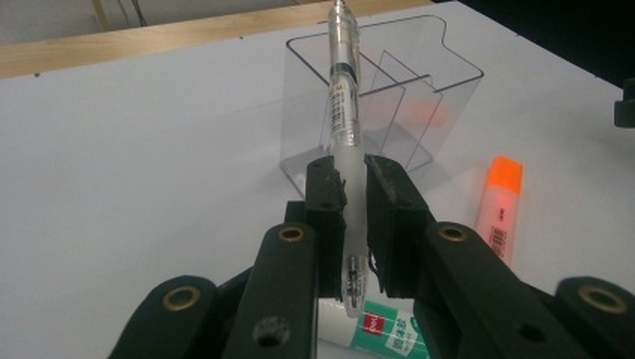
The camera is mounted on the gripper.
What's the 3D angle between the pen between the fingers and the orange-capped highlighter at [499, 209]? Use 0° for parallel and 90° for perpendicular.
29°
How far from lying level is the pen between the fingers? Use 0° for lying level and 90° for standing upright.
12°
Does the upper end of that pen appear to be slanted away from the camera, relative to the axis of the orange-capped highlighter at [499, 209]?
No
